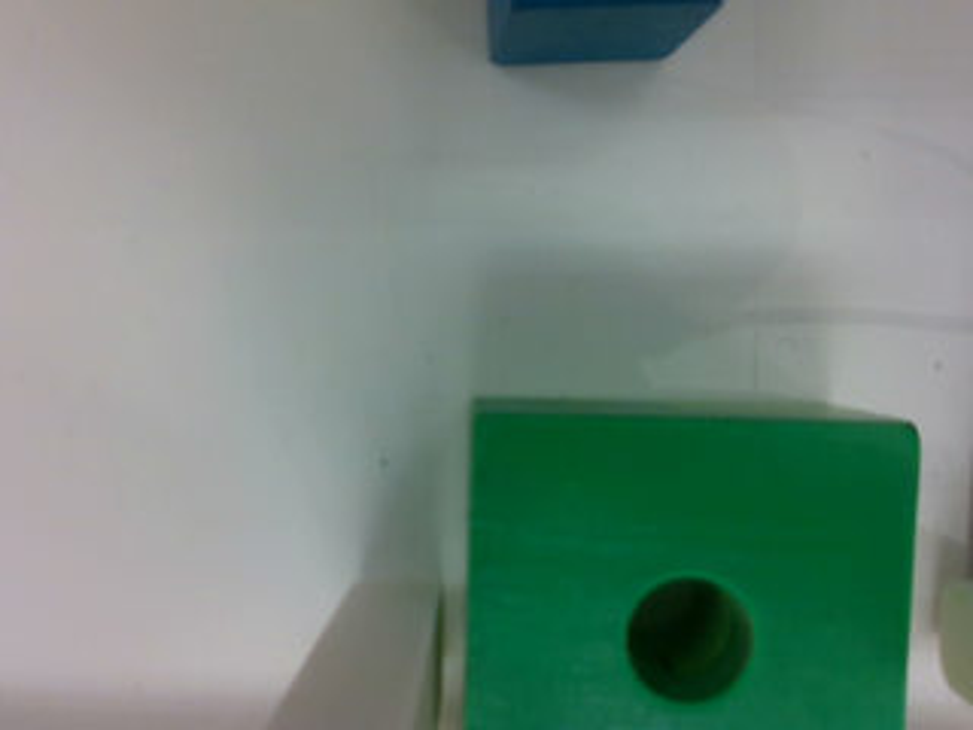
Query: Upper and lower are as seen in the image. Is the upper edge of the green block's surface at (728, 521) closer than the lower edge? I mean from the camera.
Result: yes
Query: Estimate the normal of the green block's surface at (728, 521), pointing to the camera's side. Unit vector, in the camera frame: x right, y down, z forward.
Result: [0.01, 0.07, -1.00]
